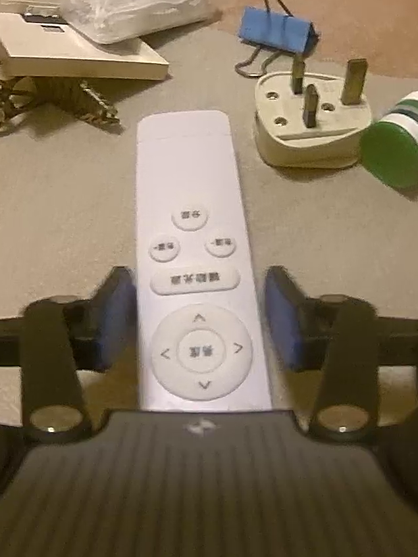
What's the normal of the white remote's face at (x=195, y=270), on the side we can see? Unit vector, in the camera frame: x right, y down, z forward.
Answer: (-0.01, -0.50, -0.87)
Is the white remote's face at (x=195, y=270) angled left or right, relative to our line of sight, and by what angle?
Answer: 2 degrees left
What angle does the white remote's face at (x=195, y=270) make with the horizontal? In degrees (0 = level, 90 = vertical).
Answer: 1 degree
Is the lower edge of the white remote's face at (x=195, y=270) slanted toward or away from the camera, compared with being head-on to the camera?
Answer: toward
